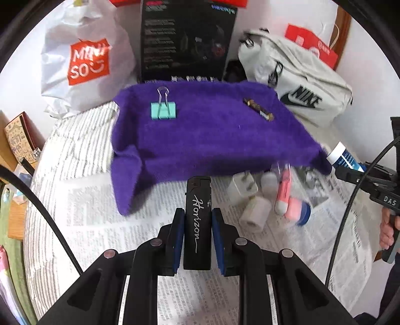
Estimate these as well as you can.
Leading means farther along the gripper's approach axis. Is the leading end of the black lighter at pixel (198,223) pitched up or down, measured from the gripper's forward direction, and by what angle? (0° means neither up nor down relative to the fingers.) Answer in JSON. {"direction": "up", "degrees": 46}
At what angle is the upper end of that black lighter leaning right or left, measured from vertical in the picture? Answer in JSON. {"direction": "right", "degrees": 1}
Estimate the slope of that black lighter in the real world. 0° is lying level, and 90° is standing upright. 6 deg
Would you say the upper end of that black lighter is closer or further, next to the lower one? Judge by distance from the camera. further
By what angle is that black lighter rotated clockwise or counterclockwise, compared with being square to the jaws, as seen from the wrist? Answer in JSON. {"direction": "clockwise", "degrees": 1}
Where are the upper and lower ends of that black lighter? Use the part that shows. (198,176) and (197,270)
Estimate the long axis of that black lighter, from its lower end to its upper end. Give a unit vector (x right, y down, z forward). (0.00, -0.84, 0.54)
